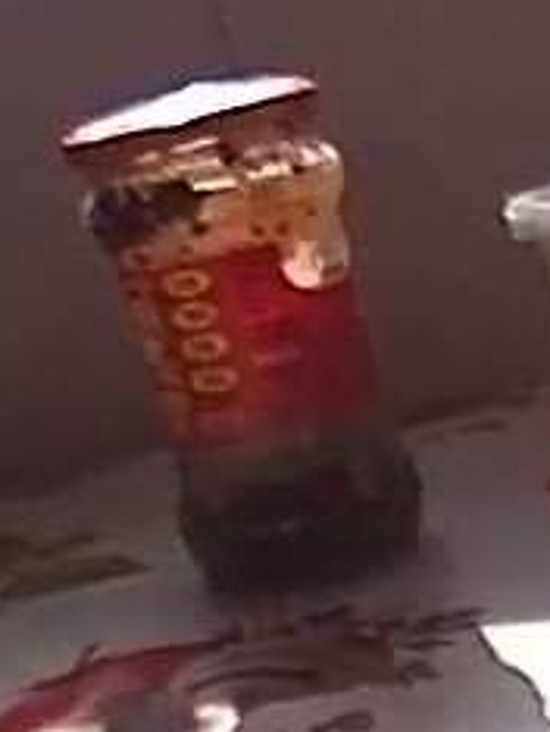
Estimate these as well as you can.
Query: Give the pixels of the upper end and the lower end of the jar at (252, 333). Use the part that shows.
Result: (189, 86) and (311, 584)
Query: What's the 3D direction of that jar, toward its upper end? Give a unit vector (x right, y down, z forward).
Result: (-0.21, -0.96, -0.18)
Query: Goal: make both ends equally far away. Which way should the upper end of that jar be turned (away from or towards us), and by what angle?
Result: turn it away from us by 9°
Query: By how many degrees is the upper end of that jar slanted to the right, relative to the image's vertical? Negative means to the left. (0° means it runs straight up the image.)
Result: -14
